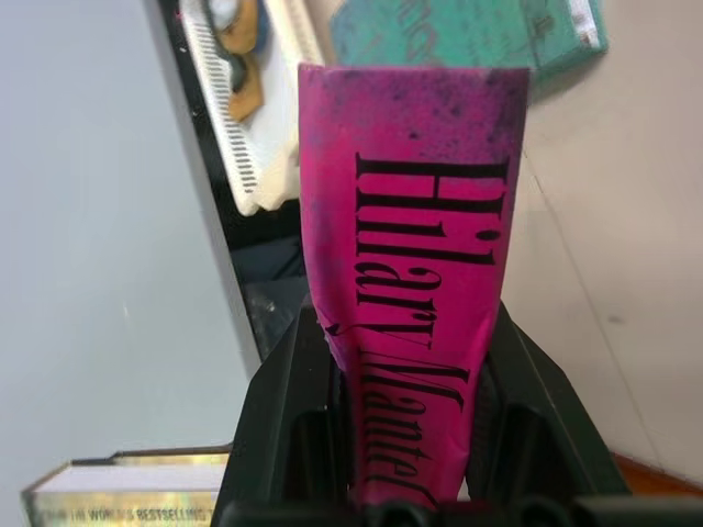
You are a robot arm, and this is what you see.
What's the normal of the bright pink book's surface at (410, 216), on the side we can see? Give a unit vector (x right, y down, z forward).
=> (-0.12, 0.32, -0.94)
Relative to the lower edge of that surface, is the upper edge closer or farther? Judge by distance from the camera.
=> Closer.
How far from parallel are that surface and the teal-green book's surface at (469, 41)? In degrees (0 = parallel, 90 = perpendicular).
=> 51 deg.
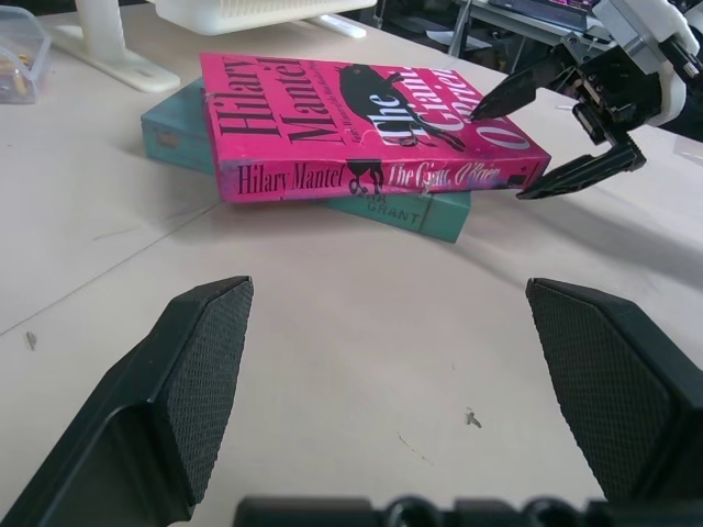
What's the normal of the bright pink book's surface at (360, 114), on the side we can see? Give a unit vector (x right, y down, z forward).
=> (0.19, -0.71, -0.68)
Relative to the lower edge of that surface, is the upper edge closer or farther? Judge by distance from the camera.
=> Farther.
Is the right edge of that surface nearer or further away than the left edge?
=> Further away.
